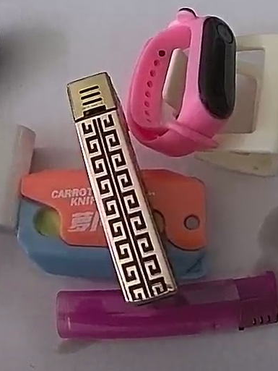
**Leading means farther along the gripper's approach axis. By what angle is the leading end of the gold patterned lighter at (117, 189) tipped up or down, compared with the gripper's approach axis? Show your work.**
Ends: upper (85, 76); lower (151, 301)
Axis, lower to upper (right, down, forward): (-0.28, -0.92, 0.28)
Fingers: (0.01, -0.60, 0.80)
Result: 36 degrees up

